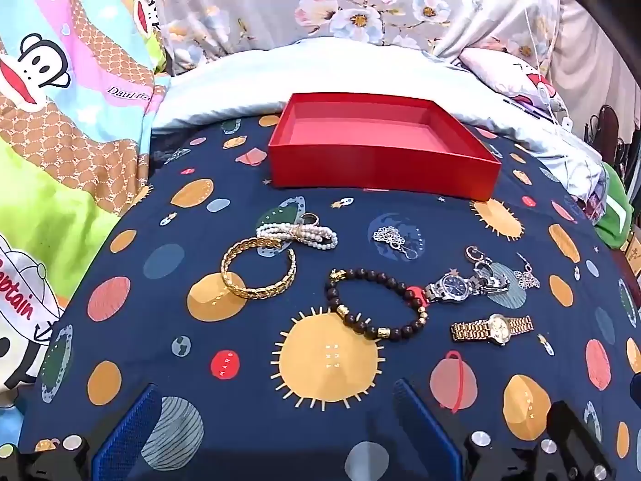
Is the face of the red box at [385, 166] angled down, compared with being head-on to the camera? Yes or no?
Yes
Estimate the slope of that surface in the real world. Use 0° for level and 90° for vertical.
90 degrees
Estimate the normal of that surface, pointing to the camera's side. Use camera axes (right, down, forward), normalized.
(-0.04, 0.68, -0.73)
